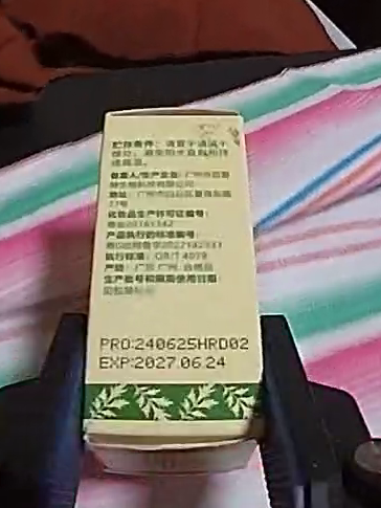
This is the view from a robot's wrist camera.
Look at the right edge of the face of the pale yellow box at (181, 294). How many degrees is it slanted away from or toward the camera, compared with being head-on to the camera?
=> 4° away from the camera
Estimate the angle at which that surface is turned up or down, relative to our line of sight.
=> 25° up
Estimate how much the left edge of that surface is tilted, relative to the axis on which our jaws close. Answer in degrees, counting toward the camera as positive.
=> 3
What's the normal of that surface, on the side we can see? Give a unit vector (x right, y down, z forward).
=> [0.08, -0.48, -0.87]
